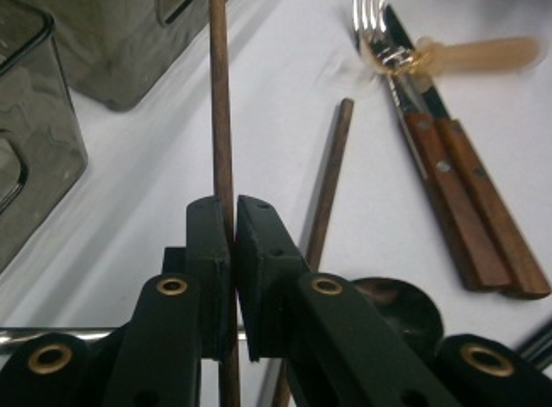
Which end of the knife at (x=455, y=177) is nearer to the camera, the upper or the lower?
lower
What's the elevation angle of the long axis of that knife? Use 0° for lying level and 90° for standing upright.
2 degrees
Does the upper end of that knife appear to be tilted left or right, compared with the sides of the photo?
left
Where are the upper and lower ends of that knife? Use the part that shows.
(x=402, y=68) and (x=514, y=301)
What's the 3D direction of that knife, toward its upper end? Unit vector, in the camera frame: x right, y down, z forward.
[-0.15, -0.86, 0.48]
